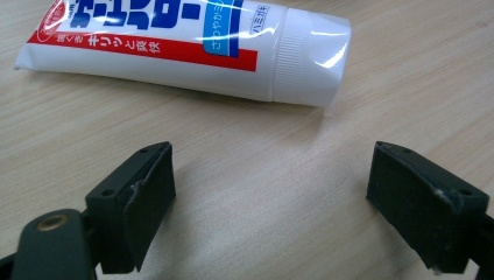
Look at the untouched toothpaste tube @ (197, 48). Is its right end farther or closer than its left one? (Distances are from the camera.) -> Closer.
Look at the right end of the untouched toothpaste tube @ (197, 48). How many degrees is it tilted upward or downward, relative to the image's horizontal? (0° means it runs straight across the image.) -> 5 deg down.
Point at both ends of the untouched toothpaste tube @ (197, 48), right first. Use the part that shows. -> (345, 60) and (7, 33)
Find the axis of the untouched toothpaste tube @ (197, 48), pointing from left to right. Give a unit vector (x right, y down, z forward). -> (0.97, 0.15, -0.19)
